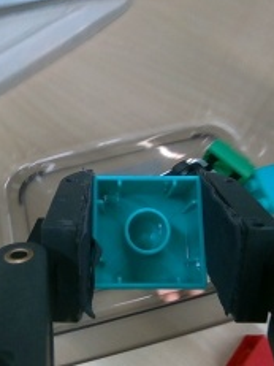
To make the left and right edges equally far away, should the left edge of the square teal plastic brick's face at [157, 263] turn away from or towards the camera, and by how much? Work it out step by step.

Normal (right, down, forward): (0.03, -0.27, -0.96)
Result: Turn it away from the camera by 5 degrees.

